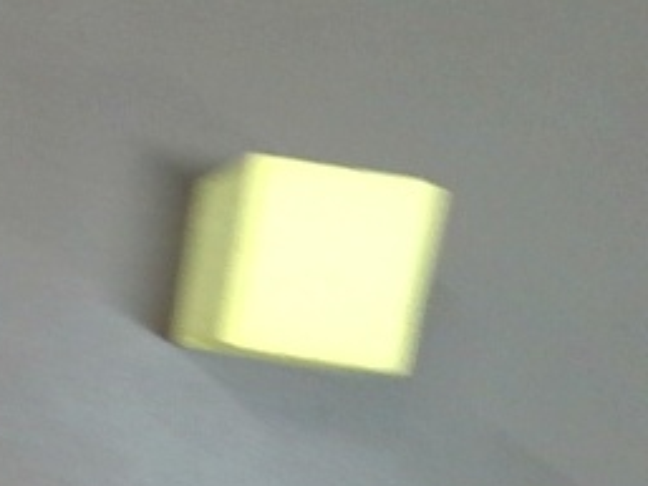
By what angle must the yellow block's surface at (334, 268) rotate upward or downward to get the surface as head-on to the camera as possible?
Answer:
Turn it downward by 4 degrees
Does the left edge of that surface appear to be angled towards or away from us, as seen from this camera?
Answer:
Towards us
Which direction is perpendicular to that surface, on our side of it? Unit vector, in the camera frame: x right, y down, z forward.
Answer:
[0.37, -0.09, -0.92]
